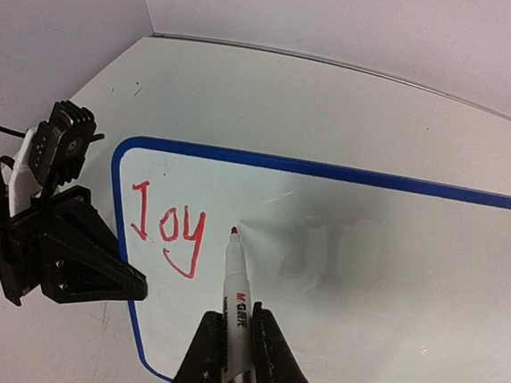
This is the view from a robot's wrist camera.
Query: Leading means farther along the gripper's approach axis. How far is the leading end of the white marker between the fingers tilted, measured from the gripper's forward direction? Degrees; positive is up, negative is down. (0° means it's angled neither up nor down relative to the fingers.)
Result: -4
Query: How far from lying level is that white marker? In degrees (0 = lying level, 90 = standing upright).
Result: 28 degrees
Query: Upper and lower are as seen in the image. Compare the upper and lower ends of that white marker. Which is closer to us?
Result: the lower end
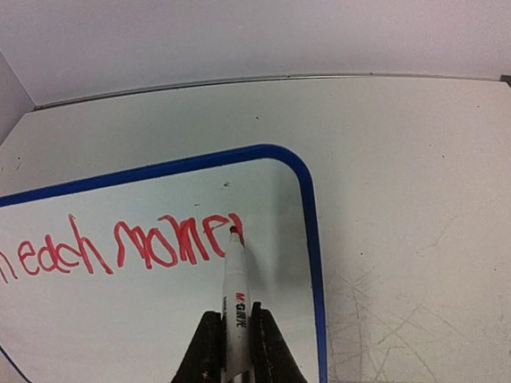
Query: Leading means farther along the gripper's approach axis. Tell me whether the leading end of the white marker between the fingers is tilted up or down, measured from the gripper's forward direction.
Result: down
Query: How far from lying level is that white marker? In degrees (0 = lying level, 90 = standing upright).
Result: 33 degrees
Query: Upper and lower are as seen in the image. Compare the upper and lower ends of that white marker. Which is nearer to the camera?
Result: the lower end
